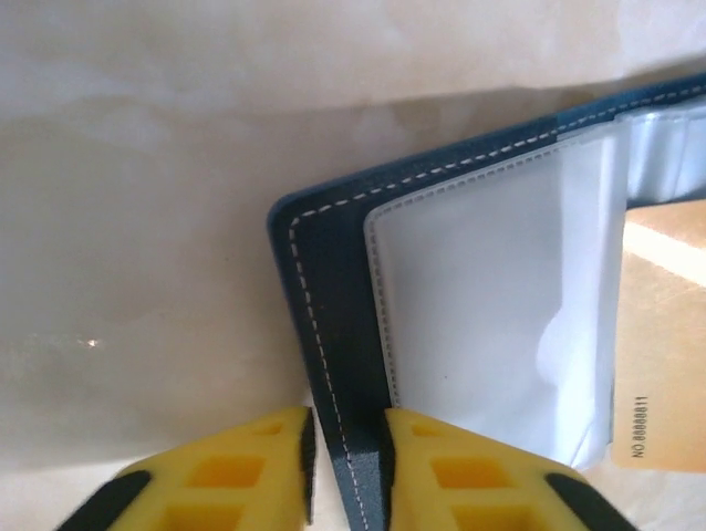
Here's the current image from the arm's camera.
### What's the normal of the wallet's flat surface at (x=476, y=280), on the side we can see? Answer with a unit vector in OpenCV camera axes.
x=0.28, y=0.33, z=-0.90

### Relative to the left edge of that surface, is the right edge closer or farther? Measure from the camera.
farther

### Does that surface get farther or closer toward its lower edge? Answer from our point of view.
farther

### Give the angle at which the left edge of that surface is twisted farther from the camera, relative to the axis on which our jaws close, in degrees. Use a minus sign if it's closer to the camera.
-16

